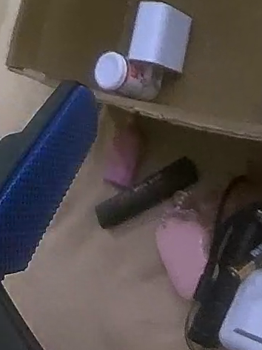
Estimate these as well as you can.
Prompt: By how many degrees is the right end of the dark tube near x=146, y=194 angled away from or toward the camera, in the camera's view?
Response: toward by 24 deg

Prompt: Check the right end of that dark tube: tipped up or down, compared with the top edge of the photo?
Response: up

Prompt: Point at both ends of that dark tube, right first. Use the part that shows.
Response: x=196, y=165 and x=97, y=221

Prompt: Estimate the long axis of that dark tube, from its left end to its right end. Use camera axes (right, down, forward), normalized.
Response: (0.77, -0.48, -0.41)

